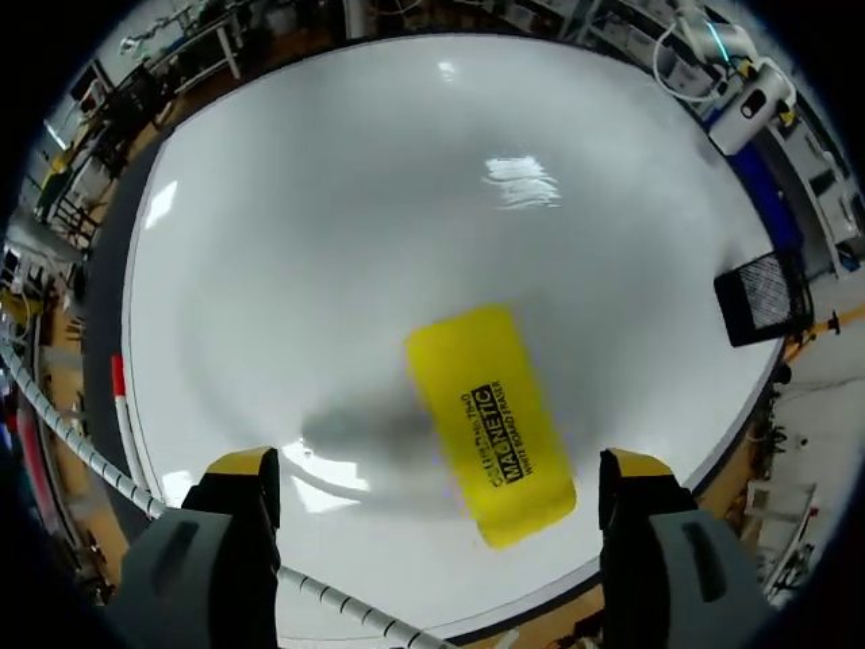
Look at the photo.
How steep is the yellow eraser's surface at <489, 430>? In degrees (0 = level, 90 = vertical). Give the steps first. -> Normal (right, down, forward): [0.03, -0.25, -0.97]
Up: [0.04, -0.22, -0.97]
Result: 2°.
